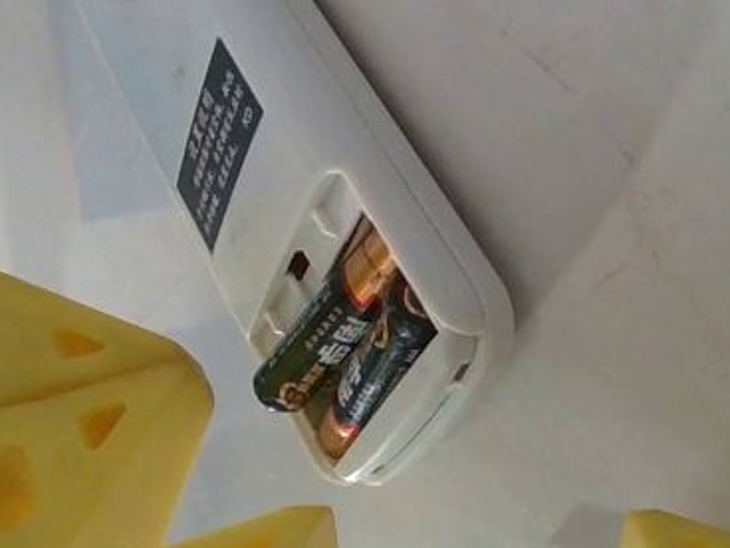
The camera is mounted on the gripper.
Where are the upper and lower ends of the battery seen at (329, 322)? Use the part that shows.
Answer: (390, 241) and (266, 406)
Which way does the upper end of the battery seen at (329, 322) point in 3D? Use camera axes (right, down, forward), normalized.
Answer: (0.44, -0.59, -0.67)
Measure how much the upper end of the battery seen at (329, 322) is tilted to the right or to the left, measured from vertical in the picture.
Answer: Right by 37 degrees.
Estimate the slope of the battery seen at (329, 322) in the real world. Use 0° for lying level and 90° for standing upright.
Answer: 7 degrees.
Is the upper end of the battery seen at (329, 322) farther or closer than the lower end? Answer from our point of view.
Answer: Closer.
